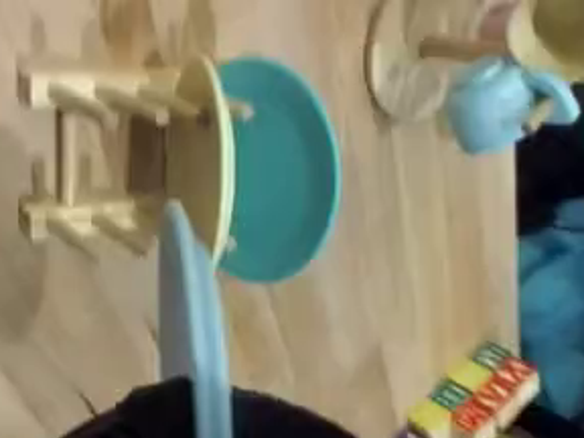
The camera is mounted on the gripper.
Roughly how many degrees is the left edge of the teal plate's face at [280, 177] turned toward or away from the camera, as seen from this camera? 38 degrees away.
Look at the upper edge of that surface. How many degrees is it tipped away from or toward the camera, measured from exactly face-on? 8 degrees toward.
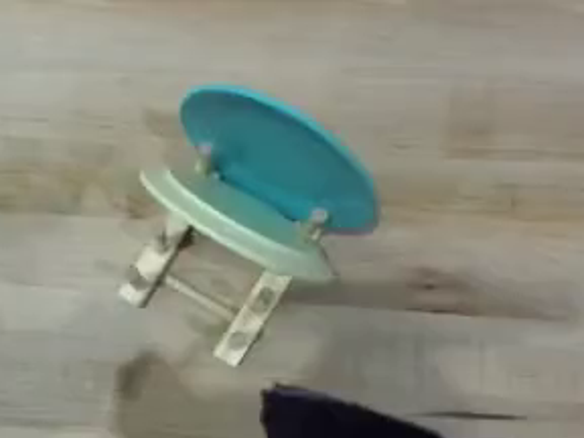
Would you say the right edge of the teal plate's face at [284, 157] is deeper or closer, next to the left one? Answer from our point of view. Closer.
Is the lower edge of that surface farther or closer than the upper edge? Farther.
